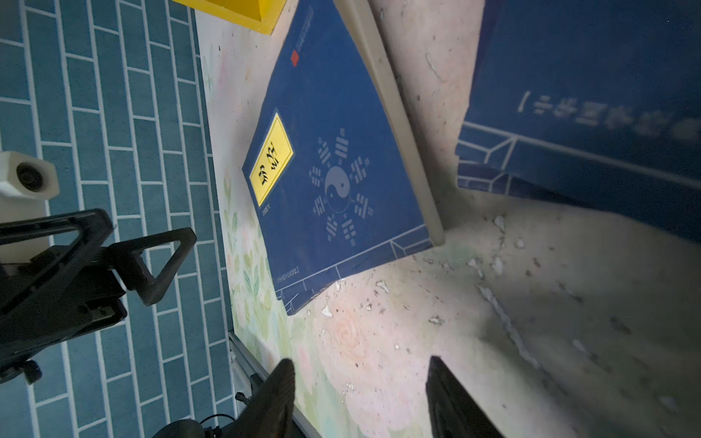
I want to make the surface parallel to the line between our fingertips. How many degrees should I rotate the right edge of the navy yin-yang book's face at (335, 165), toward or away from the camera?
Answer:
turn it away from the camera by 50°
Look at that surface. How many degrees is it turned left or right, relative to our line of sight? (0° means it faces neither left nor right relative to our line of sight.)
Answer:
left by 54°
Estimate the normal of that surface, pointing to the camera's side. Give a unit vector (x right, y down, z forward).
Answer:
(-0.77, 0.17, -0.61)
